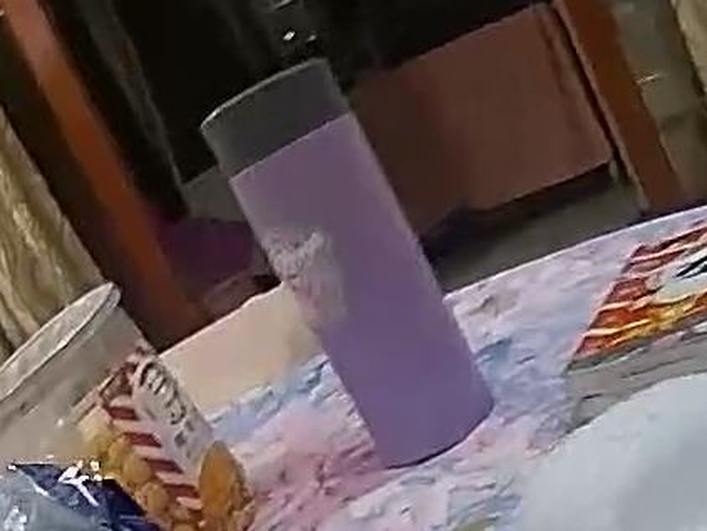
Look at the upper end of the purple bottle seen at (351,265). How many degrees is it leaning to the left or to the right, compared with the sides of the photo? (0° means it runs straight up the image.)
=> left by 28°
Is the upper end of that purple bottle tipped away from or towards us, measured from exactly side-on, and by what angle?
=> towards by 7°
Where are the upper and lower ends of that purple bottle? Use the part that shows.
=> (256,84) and (450,449)
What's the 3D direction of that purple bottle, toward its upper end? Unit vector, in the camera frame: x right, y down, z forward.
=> x=-0.47, y=-0.87, z=-0.11
